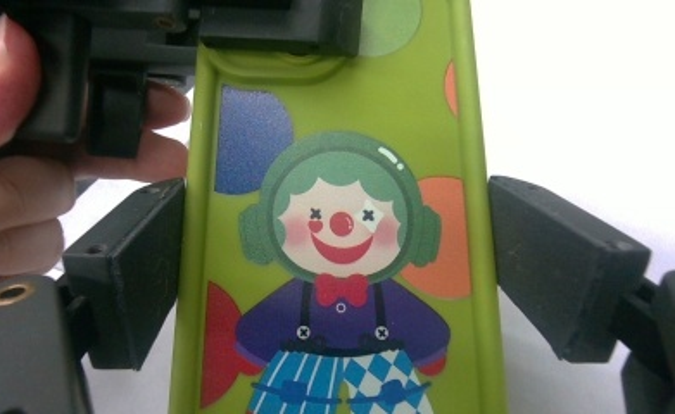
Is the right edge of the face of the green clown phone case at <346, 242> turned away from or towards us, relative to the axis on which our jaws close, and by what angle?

1 degree towards.

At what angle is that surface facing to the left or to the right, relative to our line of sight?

5 degrees right.

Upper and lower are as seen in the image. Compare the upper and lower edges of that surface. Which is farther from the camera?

Upper.

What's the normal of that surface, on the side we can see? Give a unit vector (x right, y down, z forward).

(0.06, -0.25, -0.97)

